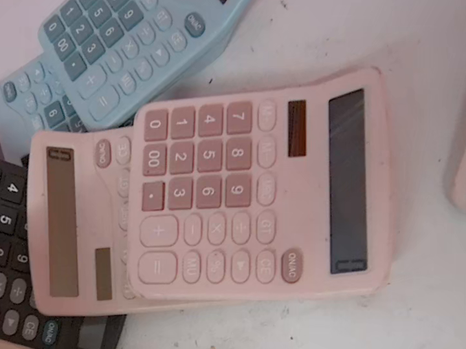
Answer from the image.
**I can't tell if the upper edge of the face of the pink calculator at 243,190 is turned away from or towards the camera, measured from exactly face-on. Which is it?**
Away

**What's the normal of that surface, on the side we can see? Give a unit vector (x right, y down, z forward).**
x=-0.04, y=-0.43, z=-0.90

